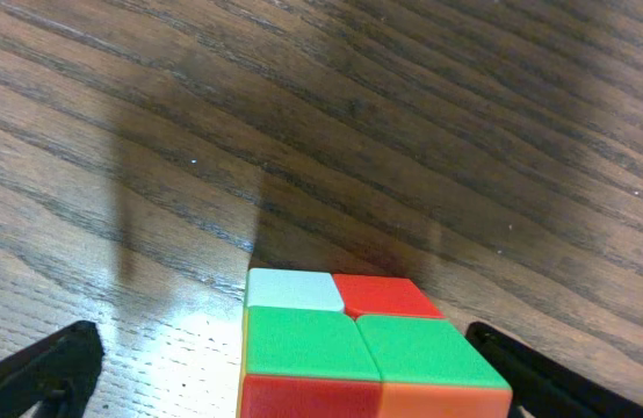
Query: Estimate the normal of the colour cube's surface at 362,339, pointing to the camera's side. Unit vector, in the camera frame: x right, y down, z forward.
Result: x=0.12, y=-0.97, z=-0.20
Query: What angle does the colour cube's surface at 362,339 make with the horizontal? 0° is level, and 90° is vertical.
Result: 89°
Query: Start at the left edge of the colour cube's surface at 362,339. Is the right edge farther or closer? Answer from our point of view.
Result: farther
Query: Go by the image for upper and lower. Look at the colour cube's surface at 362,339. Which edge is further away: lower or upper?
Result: the upper edge
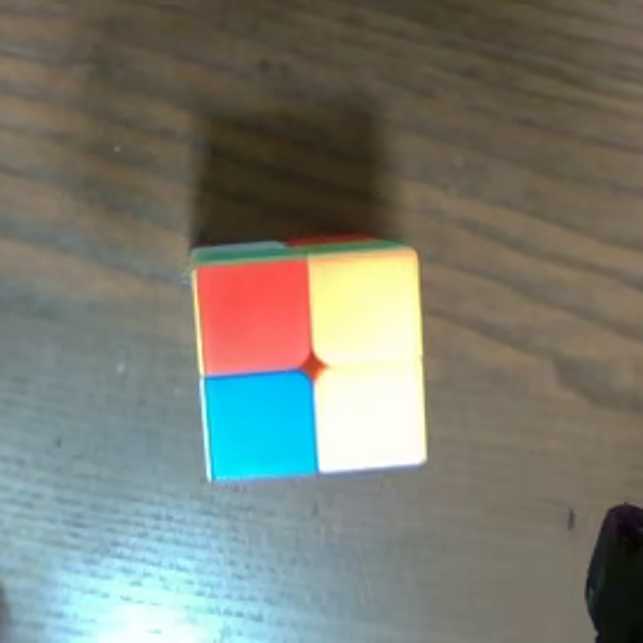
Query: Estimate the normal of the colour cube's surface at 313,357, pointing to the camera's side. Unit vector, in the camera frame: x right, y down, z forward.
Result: x=0.19, y=0.17, z=-0.97
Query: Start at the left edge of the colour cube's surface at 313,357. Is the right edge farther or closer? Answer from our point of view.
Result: farther
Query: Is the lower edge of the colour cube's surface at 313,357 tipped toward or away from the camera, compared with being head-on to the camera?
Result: away from the camera
